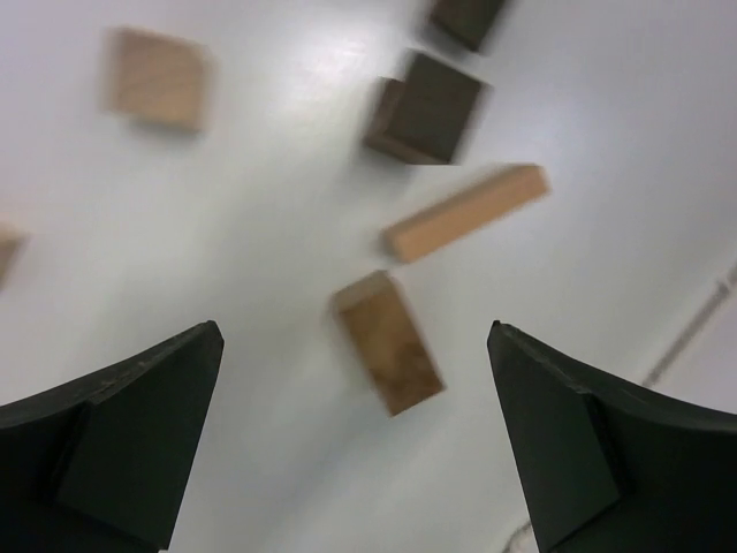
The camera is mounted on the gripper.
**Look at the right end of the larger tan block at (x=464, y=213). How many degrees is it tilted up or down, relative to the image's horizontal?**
28° up

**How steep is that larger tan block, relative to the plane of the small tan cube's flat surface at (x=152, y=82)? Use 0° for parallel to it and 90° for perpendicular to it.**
2°

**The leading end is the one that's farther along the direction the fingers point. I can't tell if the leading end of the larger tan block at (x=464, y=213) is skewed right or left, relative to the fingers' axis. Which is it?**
right

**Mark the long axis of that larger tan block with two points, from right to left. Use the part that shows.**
(x=543, y=172) and (x=392, y=251)

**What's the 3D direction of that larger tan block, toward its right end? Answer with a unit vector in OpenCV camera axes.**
(0.88, -0.47, 0.04)

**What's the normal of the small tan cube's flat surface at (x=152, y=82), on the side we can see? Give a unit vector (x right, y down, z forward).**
(0.13, 0.22, -0.97)

